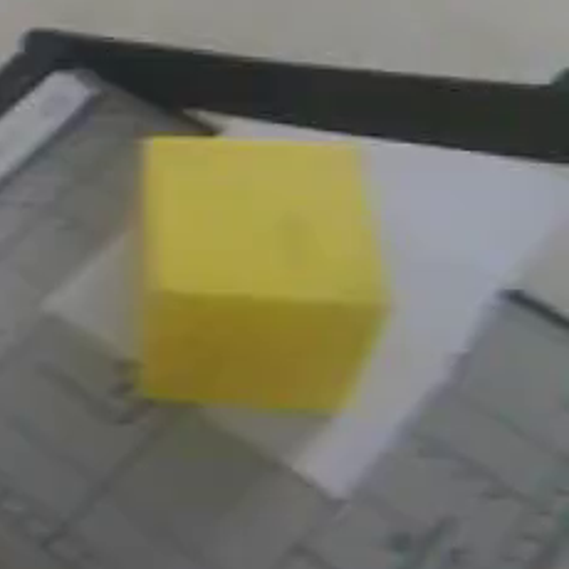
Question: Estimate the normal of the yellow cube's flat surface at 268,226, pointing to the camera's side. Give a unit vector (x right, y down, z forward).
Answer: [0.22, -0.58, -0.79]

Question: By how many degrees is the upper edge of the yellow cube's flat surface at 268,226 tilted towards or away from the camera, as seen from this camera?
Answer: Away from the camera by 39 degrees.

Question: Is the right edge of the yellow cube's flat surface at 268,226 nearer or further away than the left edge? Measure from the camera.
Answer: Further away.

